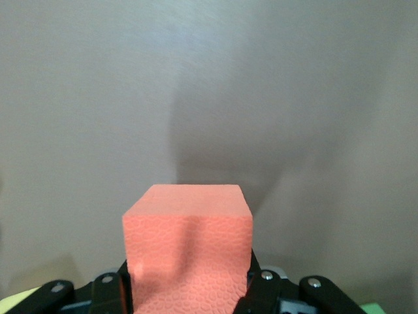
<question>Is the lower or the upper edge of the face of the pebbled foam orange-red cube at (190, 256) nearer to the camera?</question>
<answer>upper</answer>
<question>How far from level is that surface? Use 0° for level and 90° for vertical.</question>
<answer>7 deg</answer>
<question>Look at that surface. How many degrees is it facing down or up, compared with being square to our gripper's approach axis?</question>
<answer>1 deg down</answer>
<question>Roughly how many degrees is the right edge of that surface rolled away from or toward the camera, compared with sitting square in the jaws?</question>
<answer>1 deg away</answer>
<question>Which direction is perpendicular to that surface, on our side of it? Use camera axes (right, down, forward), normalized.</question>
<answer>[0.03, 0.13, -0.99]</answer>
